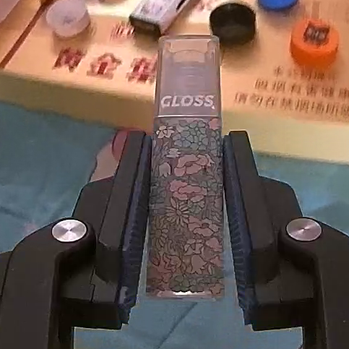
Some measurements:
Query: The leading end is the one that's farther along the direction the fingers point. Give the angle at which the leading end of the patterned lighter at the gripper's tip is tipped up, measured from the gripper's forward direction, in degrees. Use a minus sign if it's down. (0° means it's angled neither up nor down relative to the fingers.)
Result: 34
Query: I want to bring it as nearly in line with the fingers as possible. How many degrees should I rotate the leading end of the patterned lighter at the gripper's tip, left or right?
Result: Turn it 2° left
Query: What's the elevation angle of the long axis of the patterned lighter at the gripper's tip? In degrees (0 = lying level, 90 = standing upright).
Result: 7°
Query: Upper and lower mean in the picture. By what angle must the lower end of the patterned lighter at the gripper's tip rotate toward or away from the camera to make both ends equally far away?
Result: Turn it 26° away from the camera
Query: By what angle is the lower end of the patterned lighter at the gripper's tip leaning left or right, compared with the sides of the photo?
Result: 2° left
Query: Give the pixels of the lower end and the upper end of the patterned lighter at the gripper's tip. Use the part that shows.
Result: (180, 297) and (190, 35)
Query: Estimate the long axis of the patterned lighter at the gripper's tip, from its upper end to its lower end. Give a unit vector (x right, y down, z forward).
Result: (-0.05, 0.92, -0.39)
